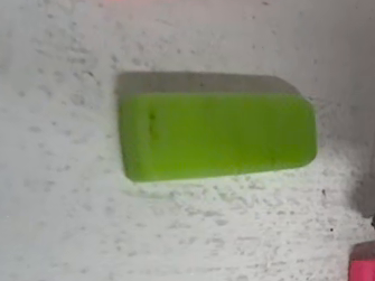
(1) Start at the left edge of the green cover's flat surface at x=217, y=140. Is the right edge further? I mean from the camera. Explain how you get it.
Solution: Normal (right, down, forward): (0.65, -0.05, -0.75)
Result: Yes.
